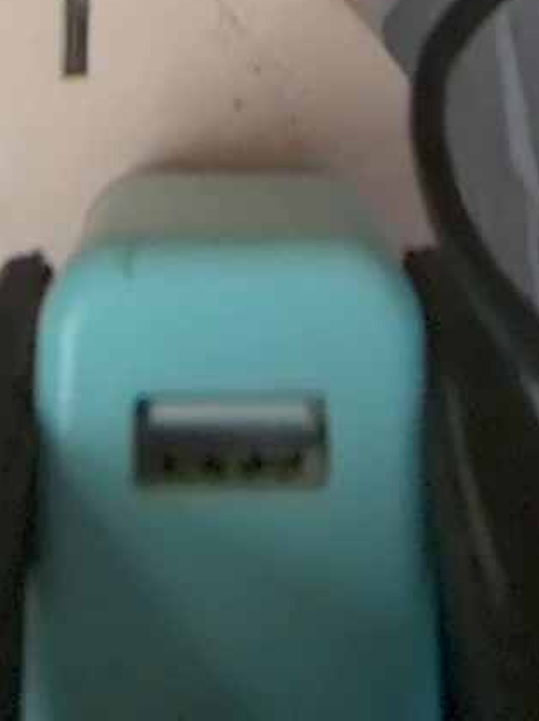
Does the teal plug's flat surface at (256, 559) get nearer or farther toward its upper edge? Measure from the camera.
nearer

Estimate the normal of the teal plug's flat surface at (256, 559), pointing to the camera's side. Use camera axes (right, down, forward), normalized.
[0.02, 0.26, -0.97]

